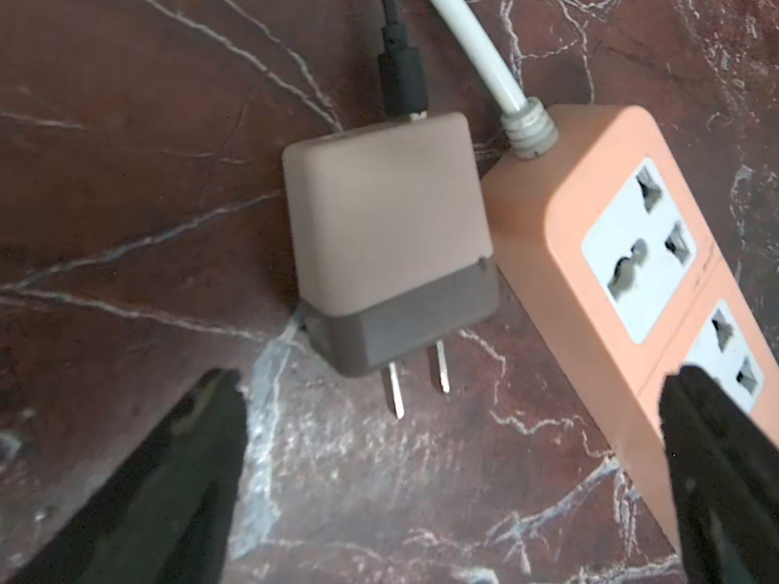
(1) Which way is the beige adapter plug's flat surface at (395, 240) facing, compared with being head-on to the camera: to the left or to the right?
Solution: right
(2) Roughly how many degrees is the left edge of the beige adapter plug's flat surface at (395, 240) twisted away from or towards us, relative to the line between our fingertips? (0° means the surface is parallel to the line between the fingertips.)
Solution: towards by 31 degrees
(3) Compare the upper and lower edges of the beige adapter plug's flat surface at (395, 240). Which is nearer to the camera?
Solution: upper
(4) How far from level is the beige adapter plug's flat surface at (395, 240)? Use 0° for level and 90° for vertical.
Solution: 3 degrees
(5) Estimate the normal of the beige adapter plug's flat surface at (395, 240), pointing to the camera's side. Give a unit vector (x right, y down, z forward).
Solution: x=0.42, y=0.19, z=-0.88
